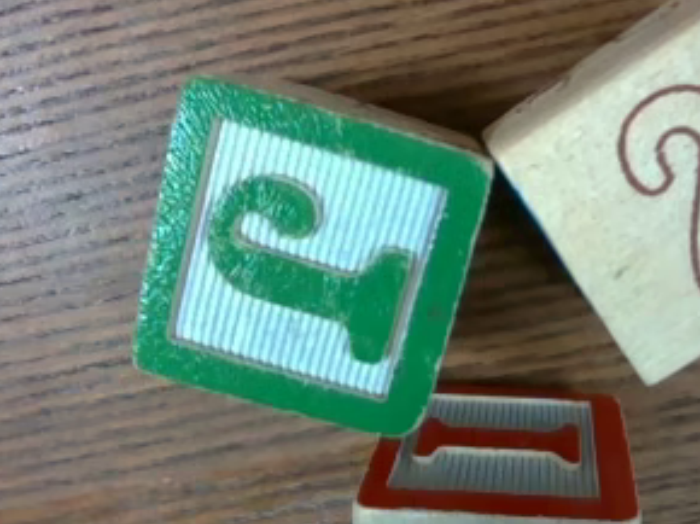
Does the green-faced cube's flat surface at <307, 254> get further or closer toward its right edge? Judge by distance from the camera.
Closer.
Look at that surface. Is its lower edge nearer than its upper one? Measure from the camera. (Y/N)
N
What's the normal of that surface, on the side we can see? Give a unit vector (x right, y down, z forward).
(-0.13, 0.21, -0.97)
